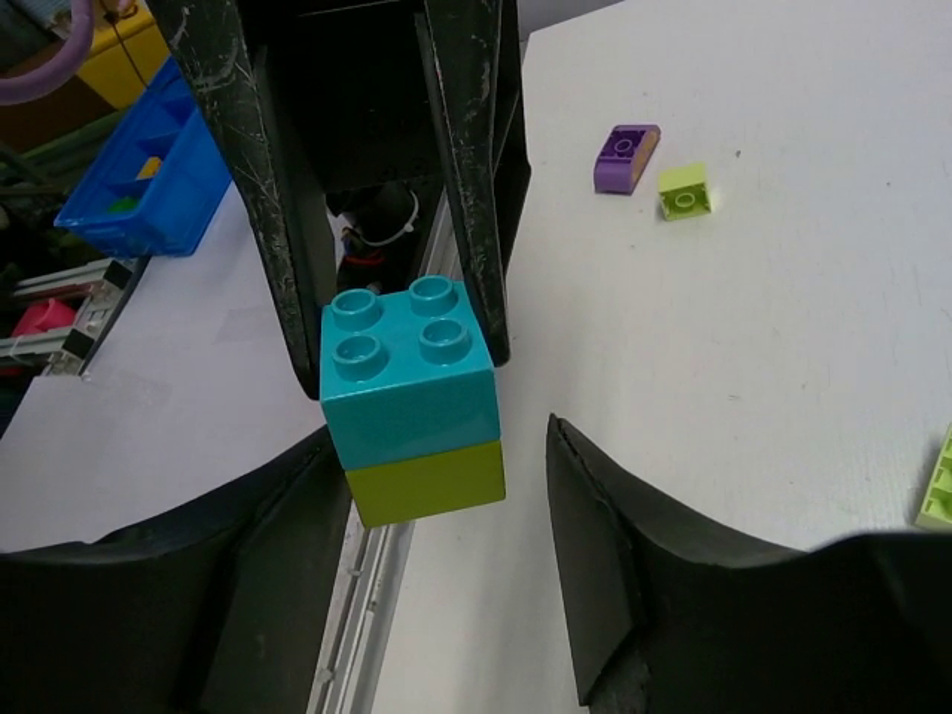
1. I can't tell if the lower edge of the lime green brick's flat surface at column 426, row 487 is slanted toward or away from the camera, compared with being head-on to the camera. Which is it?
Away
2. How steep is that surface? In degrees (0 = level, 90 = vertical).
76°
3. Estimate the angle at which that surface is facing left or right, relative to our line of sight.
6° right
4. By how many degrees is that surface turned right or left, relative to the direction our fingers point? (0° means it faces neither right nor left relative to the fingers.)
8° right
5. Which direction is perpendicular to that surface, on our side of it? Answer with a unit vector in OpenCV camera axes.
(0.13, 0.61, -0.78)
